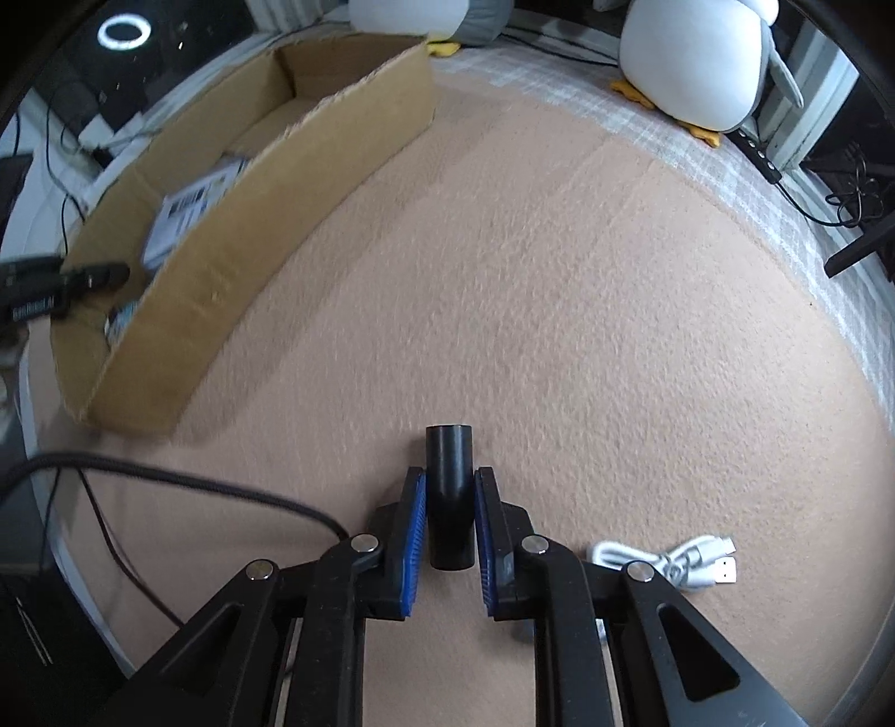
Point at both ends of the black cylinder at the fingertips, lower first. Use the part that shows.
x=452, y=570 and x=449, y=424

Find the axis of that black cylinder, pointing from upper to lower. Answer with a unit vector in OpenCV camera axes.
(0.02, 0.98, -0.18)

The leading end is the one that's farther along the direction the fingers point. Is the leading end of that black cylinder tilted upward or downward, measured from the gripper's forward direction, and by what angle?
69° up

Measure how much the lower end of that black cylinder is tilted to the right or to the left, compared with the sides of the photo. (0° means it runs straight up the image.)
1° right

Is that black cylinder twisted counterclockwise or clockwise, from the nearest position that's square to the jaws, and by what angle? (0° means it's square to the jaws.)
2° CCW

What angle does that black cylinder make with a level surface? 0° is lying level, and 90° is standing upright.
7°

